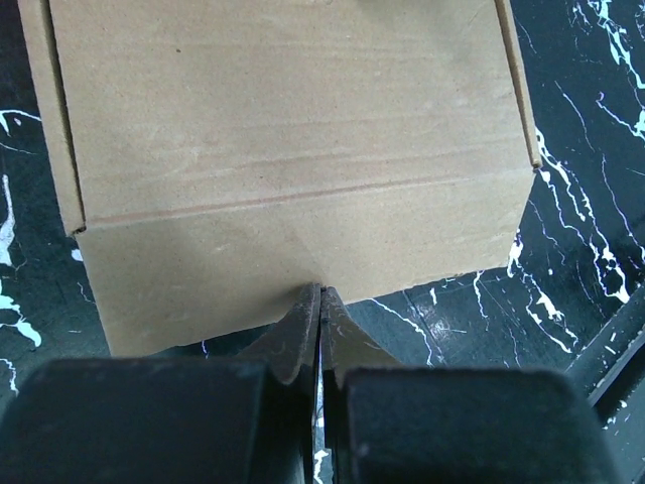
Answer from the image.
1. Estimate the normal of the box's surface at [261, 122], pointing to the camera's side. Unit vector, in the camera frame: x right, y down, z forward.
[0.37, -0.08, -0.93]
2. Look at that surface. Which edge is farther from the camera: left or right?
right
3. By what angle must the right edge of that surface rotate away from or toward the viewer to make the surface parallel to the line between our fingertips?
turn it toward the viewer by 22°
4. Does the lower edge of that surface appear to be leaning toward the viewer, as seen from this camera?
yes
